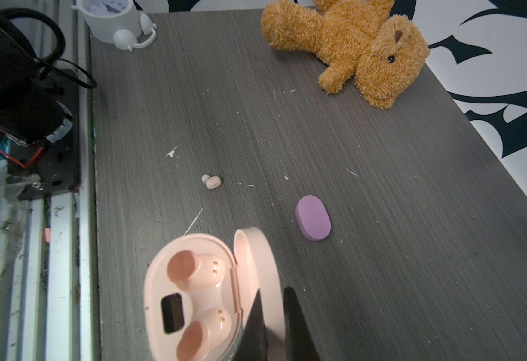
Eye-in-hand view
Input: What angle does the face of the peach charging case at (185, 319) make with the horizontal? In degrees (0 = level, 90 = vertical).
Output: 24°
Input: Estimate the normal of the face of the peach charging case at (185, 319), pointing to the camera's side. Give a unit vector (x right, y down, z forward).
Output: x=0.41, y=-0.12, z=-0.91
